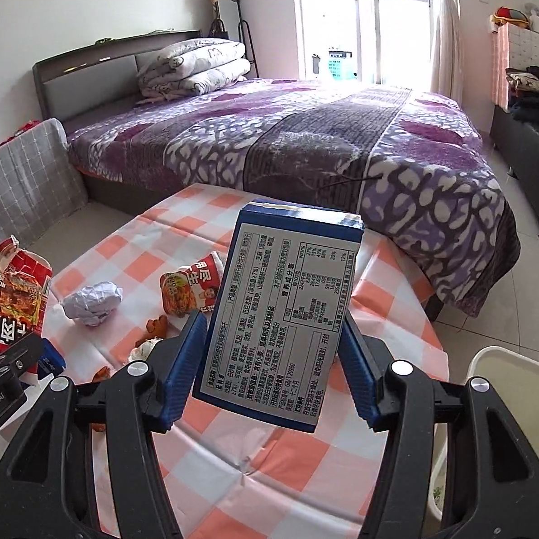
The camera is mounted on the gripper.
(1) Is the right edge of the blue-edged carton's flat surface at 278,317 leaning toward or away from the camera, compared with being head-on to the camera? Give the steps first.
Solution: Normal (right, down, forward): [-0.21, -0.17, -0.96]
Result: Toward the camera.
